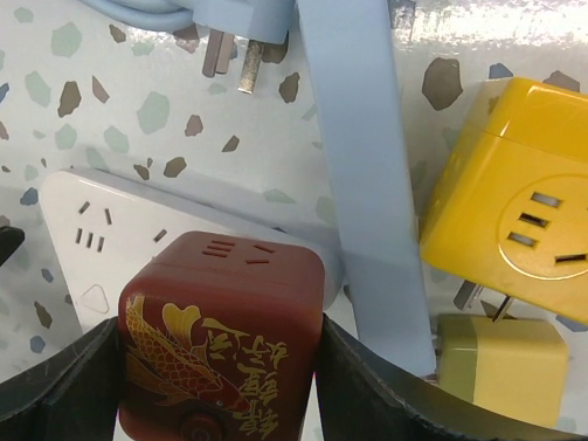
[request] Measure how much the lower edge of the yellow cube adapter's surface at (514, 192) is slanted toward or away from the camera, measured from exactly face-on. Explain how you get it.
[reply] Normal (right, down, forward): [-0.23, 0.24, -0.94]
Result: 12° away.
